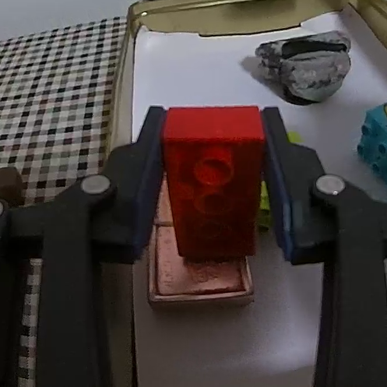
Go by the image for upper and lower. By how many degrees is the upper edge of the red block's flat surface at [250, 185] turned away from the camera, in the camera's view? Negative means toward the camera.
-45
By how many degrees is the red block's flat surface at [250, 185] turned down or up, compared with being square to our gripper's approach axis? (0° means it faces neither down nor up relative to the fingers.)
Down by 4°.
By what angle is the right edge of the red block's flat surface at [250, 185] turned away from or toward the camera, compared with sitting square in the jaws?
Toward the camera by 2°.
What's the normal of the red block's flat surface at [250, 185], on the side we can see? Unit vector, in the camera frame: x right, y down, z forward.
x=-0.07, y=0.72, z=-0.69
